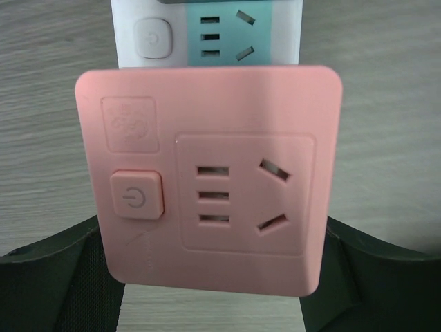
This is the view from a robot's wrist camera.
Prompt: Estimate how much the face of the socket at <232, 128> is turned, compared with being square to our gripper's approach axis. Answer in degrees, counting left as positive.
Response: 8

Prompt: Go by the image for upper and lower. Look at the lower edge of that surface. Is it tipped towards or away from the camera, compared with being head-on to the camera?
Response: away

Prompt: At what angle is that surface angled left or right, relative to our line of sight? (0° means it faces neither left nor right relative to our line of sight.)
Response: left by 4°

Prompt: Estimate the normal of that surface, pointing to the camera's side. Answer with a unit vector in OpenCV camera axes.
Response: [-0.11, 0.33, -0.94]

